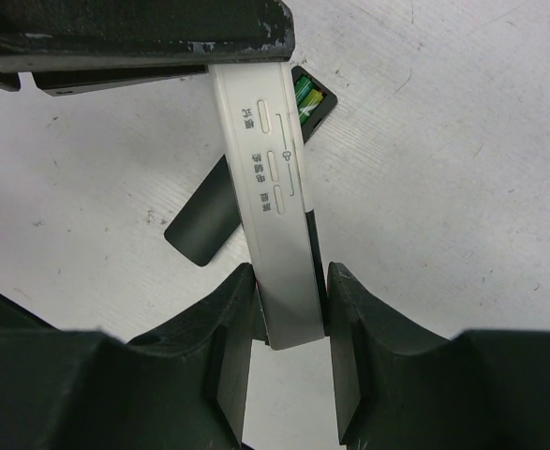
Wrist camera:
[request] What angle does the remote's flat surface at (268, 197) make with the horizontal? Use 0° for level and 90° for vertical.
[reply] 19 degrees
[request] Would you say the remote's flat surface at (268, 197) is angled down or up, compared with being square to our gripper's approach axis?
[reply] up
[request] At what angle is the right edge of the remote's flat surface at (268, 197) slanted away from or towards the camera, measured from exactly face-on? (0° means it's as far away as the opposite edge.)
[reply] 9 degrees away
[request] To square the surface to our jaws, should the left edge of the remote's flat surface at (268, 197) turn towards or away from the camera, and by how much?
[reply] turn it 13 degrees away from the camera
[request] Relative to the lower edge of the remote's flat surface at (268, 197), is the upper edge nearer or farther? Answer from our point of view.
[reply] nearer
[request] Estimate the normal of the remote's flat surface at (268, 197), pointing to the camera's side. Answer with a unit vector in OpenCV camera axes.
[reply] (0.16, 0.28, -0.95)
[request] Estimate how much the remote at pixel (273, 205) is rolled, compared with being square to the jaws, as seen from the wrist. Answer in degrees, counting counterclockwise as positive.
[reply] 13
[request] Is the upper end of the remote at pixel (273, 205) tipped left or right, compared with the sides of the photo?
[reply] left
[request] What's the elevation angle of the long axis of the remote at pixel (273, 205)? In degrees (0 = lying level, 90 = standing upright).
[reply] 12 degrees
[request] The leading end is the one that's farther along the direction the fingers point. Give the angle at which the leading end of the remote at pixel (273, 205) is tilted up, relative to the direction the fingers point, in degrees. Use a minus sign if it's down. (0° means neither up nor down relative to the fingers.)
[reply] 59
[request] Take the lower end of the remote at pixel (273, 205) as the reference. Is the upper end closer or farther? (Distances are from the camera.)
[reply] closer
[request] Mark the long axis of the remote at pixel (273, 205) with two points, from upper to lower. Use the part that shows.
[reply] (241, 60) and (304, 344)
